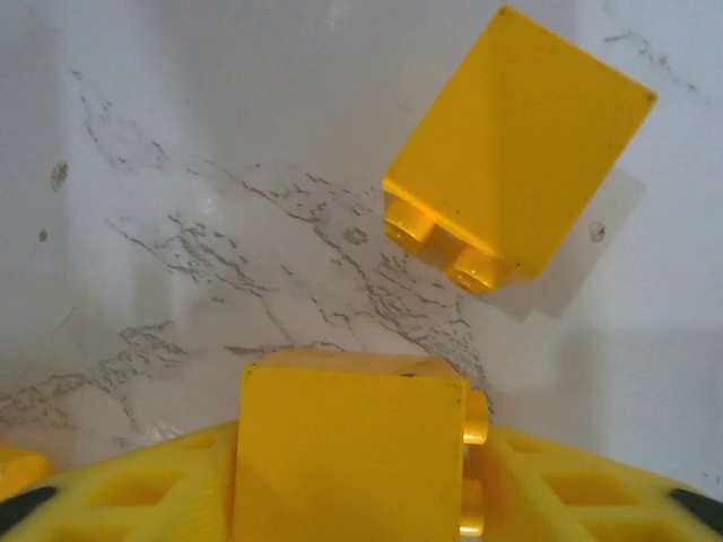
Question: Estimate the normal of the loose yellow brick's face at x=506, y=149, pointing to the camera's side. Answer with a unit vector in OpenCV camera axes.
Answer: x=-0.07, y=-0.09, z=-0.99

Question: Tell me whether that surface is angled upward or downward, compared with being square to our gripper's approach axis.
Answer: Upward.

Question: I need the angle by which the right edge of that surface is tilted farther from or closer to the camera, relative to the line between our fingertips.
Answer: 3° closer to the camera.

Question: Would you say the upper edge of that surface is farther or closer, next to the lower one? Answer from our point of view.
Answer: Farther.

